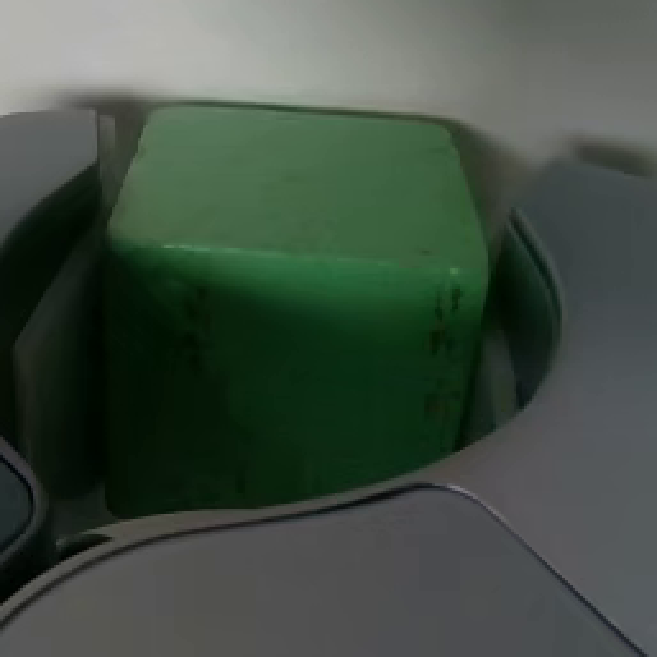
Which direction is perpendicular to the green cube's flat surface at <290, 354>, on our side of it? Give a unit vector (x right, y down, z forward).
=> [-0.04, 0.50, -0.86]
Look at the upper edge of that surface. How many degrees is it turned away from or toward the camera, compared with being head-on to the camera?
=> toward by 32 deg
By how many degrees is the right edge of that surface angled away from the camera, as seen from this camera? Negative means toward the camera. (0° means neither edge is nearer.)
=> -5
